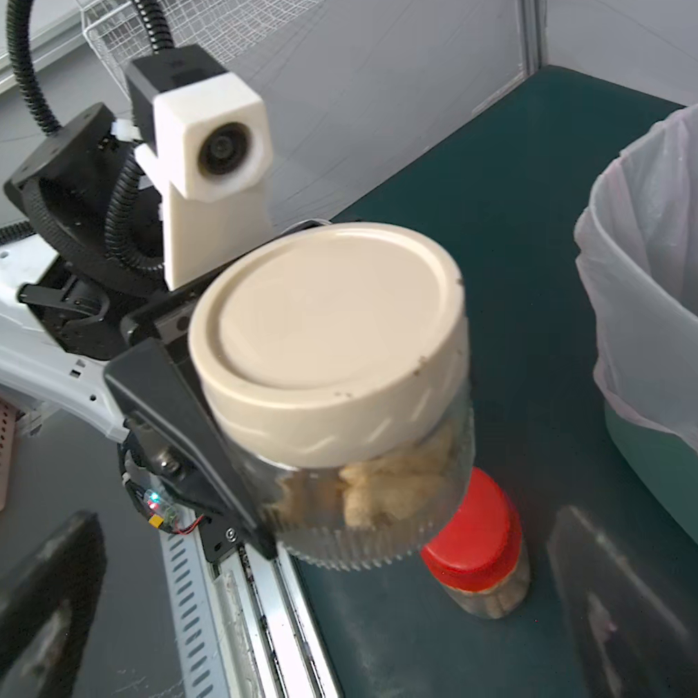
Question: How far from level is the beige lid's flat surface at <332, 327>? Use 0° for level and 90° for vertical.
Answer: 7°.

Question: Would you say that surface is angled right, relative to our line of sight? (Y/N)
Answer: N

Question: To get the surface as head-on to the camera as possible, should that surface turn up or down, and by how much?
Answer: Turn it down by 42°.

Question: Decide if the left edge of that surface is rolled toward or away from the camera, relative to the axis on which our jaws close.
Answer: Away.

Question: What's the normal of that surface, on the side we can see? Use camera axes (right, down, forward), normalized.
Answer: x=-0.19, y=-0.62, z=-0.76

